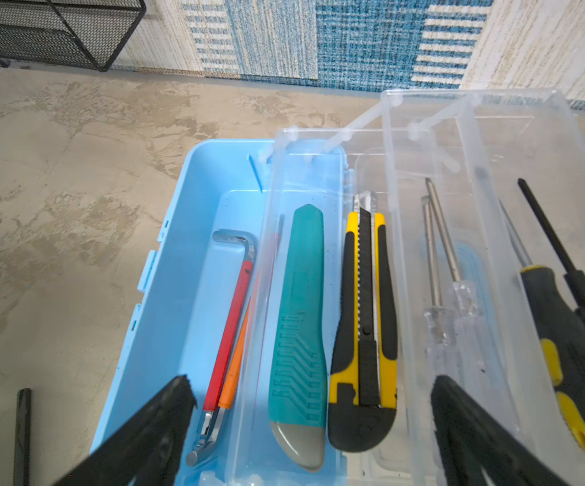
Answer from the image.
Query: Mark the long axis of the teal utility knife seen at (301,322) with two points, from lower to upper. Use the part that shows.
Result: (292,471) and (307,204)
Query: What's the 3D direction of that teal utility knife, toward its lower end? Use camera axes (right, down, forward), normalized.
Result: x=-0.07, y=0.87, z=-0.49
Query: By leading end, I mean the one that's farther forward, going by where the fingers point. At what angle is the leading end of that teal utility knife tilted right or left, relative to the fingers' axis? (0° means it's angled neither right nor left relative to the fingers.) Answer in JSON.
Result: {"direction": "right", "degrees": 3}
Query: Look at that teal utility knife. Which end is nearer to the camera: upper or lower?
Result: the lower end
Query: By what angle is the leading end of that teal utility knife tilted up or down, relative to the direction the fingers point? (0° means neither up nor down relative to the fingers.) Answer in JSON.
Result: {"direction": "up", "degrees": 33}
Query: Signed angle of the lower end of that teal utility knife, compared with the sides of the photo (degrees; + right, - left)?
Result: -3
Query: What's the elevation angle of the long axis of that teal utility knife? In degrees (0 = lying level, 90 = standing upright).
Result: 2 degrees
